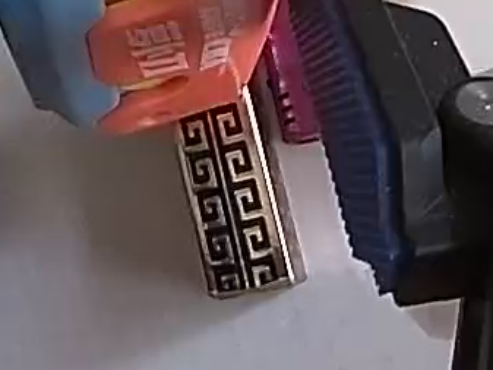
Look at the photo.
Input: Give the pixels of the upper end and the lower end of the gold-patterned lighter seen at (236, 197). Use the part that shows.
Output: (210, 98) and (262, 295)
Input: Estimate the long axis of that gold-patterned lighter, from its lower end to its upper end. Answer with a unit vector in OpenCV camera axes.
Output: [-0.25, -0.97, -0.02]
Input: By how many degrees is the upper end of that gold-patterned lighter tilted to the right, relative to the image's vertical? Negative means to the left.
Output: -15
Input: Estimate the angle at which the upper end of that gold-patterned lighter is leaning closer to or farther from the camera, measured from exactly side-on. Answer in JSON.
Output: {"direction": "closer", "degrees": 2}
